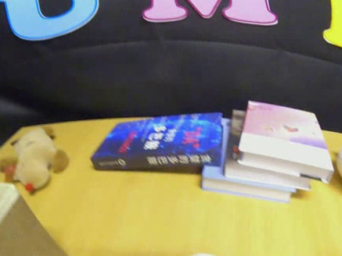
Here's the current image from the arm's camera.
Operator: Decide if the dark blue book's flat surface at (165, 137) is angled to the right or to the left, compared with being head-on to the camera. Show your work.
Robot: Normal (right, down, forward): x=-0.23, y=-0.88, z=-0.42
Result: left
